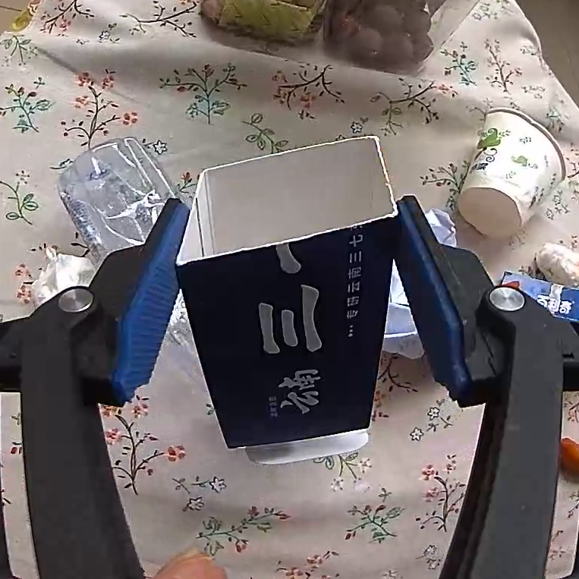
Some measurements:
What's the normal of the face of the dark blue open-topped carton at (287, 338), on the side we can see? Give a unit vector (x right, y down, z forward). [0.16, 0.70, -0.70]
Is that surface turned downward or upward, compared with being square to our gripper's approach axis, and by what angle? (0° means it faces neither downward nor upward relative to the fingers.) downward by 6°
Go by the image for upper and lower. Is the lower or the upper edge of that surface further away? the lower edge
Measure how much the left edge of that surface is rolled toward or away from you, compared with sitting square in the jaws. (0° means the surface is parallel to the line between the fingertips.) toward me by 9°
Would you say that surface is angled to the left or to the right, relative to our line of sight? to the right
